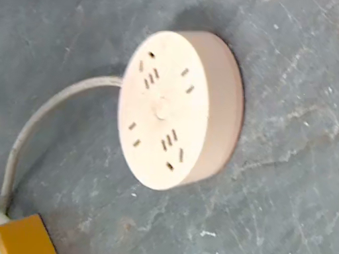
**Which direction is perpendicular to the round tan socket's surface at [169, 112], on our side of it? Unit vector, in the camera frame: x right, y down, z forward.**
(-0.84, 0.08, -0.54)

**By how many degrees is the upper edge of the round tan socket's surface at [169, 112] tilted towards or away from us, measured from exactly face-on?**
6 deg towards us

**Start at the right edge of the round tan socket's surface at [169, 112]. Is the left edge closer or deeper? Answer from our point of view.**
deeper

